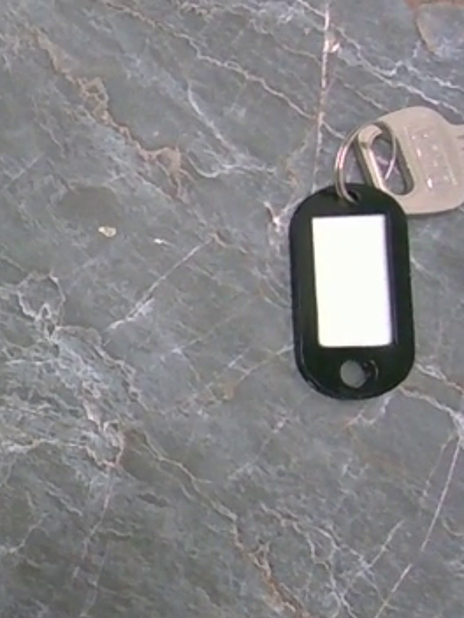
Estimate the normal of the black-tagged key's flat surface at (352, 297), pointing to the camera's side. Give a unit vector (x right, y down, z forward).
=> [0.46, -0.22, -0.86]
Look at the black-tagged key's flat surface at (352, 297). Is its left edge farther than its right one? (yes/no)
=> No
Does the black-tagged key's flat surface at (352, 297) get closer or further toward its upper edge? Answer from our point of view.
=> Further
